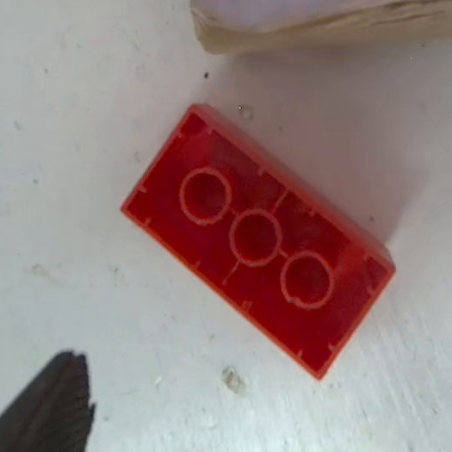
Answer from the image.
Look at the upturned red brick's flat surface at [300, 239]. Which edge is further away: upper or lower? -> Lower.
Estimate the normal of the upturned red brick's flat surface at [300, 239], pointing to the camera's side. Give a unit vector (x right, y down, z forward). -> x=-0.20, y=0.17, z=-0.97
